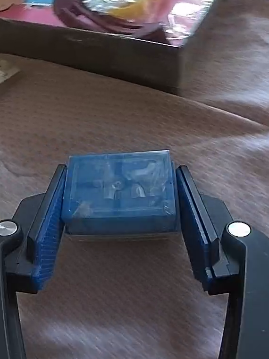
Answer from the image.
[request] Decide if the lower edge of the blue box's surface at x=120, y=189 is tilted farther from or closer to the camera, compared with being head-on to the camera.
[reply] Closer.
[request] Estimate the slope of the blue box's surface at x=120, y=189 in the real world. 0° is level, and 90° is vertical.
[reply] 6°.
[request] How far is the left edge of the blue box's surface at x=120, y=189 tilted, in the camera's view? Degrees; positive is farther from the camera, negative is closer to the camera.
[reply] 5
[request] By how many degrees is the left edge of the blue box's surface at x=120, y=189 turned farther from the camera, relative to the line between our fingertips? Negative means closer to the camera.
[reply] 4
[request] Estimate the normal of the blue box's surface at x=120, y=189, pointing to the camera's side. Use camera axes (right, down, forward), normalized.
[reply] [-0.04, -0.51, -0.86]
